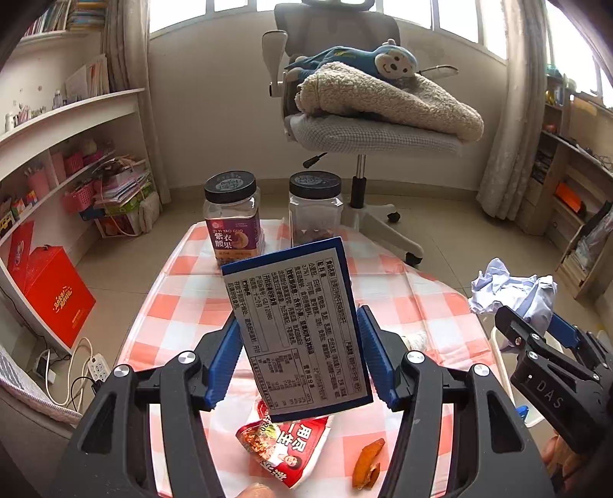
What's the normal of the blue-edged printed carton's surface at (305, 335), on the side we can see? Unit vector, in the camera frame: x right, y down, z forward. (-0.02, -0.07, -1.00)
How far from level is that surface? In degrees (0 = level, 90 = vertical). 47 deg
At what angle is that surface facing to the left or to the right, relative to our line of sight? 2 deg left
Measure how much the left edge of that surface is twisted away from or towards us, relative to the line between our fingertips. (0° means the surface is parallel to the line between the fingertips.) 3 deg away
